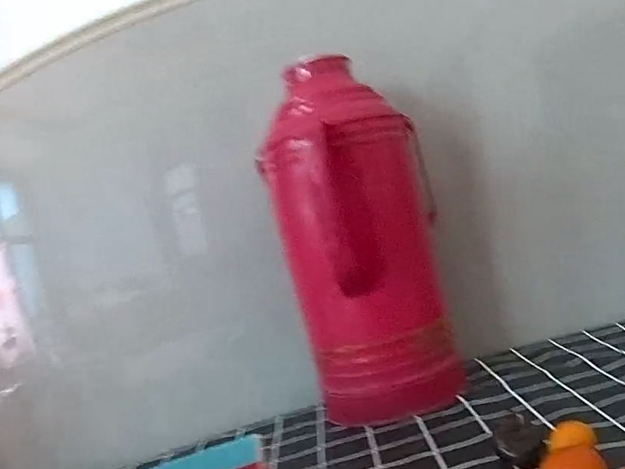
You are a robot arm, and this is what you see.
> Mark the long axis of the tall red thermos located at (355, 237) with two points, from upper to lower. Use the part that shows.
(322, 55) and (393, 423)
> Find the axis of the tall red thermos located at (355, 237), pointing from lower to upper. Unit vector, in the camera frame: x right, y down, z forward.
[-0.21, -0.98, -0.01]
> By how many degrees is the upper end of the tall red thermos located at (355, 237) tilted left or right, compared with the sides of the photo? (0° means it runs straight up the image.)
11 deg left
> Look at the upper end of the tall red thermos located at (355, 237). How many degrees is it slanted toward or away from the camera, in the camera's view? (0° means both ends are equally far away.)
2 deg toward
